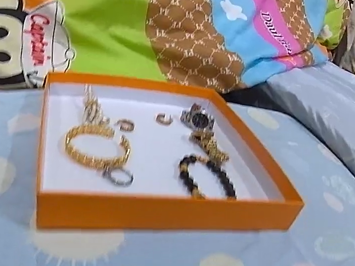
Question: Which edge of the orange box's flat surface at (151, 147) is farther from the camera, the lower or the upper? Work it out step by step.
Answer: Normal (right, down, forward): x=0.28, y=-0.84, z=-0.47
Result: upper

